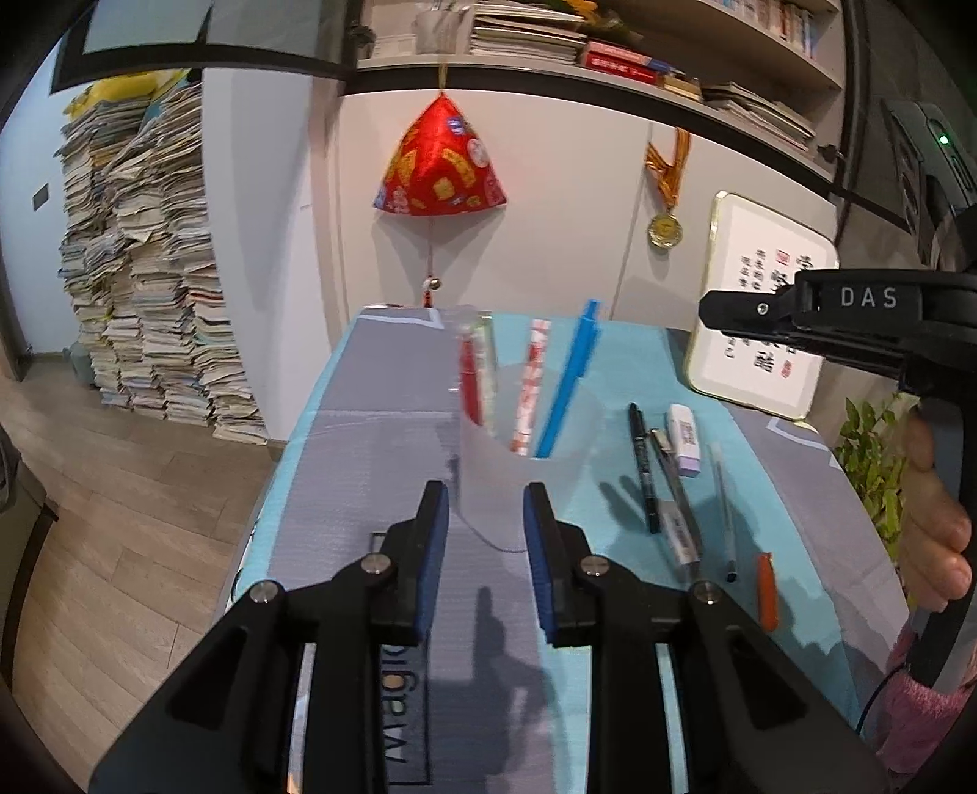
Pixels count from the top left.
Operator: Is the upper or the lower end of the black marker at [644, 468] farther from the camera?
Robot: upper
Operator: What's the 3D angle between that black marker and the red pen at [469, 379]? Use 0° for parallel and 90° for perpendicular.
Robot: 85°
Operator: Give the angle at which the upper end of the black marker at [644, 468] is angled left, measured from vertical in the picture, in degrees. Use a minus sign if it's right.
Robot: 10
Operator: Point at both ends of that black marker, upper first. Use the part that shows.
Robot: [631, 403] and [653, 533]
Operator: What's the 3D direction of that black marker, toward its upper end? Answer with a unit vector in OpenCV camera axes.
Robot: (0.14, -0.64, 0.75)
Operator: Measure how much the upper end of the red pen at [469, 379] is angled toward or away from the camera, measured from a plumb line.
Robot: 5° away
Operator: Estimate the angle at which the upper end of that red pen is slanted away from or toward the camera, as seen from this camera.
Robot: 32° toward
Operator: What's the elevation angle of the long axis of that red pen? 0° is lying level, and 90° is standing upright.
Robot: 82°
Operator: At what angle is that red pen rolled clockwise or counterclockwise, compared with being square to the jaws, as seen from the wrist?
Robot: 3° counterclockwise
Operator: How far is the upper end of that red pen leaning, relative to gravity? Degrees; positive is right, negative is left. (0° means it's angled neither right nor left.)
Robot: -7
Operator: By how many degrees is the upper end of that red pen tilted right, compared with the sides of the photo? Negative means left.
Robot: -4
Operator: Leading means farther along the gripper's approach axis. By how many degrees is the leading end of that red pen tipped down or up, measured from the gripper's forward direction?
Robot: 70° down
